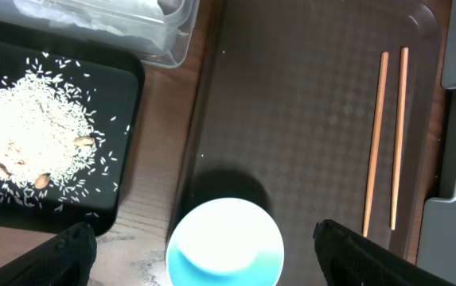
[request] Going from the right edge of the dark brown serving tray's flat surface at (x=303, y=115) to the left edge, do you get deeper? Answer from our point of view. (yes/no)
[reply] no
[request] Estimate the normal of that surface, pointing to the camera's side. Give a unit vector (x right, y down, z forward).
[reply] (0.24, -0.02, -0.97)
